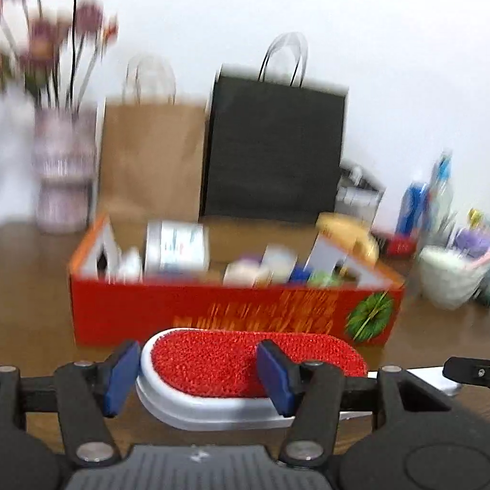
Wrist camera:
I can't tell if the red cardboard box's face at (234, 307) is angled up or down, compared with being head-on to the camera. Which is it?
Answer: Down.
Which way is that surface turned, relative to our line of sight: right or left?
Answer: Right.
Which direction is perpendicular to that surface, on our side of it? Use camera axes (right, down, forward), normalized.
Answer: x=0.23, y=0.33, z=-0.92
